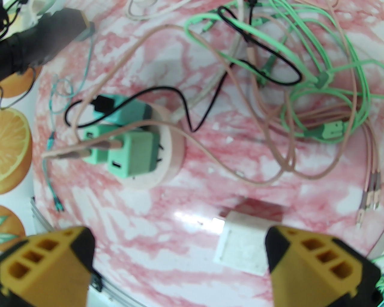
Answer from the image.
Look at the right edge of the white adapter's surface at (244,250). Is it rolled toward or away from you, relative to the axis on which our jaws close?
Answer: Toward
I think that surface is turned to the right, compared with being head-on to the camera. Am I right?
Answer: No
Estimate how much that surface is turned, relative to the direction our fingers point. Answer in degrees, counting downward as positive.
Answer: -26
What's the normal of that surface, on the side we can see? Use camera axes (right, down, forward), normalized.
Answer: [-0.44, 0.07, -0.90]
